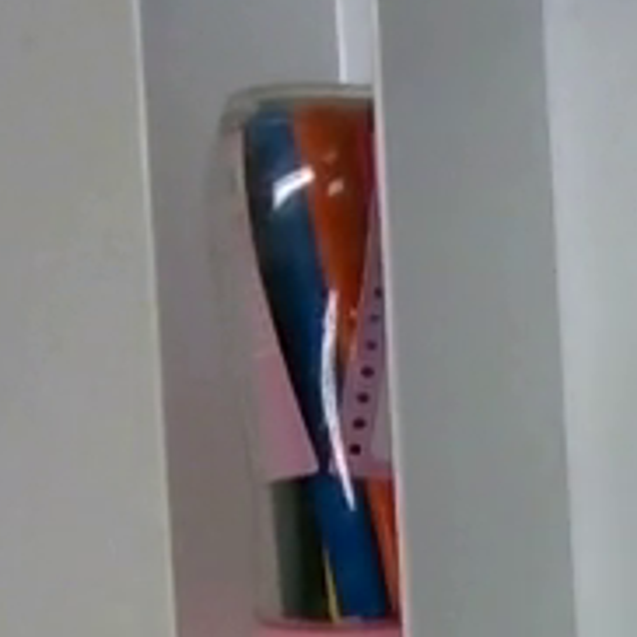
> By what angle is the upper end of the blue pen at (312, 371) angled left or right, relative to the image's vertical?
11 deg left
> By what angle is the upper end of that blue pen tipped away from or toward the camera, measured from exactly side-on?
2 deg away
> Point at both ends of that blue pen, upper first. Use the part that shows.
(260, 106) and (363, 622)
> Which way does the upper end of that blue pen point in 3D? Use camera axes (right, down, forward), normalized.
[-0.16, -0.99, 0.06]
